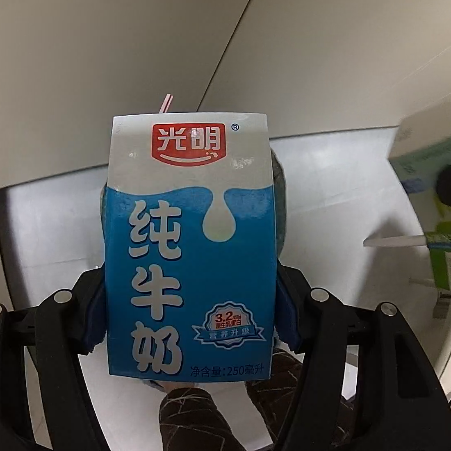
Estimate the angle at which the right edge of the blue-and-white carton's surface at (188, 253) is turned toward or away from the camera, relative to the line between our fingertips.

Toward the camera by 2°

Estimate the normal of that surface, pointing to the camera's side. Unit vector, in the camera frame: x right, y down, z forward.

[0.11, -0.09, -0.99]

